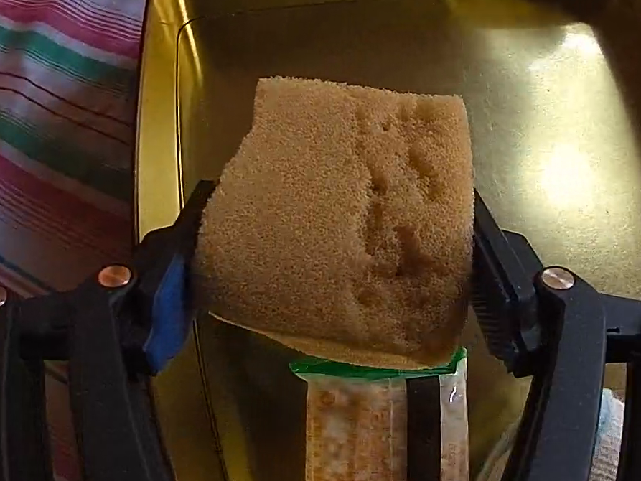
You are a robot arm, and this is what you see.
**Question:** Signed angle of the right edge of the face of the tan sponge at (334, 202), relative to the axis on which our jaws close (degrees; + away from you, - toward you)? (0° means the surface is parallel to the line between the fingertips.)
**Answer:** -2

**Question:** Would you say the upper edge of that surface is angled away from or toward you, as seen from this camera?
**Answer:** away from me

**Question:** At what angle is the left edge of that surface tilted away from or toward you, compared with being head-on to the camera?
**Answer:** 1° away from me

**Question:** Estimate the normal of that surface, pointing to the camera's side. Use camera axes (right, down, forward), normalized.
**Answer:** [-0.04, -0.38, -0.93]

